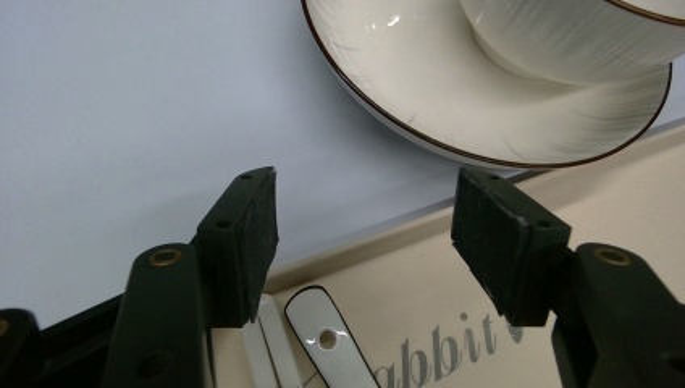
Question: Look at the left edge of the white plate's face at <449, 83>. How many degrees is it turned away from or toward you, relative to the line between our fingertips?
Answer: 8° toward

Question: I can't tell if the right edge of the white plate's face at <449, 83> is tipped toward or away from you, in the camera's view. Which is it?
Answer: Away

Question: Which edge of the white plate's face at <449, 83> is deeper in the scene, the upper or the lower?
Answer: Upper

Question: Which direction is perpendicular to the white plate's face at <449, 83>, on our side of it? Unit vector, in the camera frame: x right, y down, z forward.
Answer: (0.13, -0.36, -0.92)

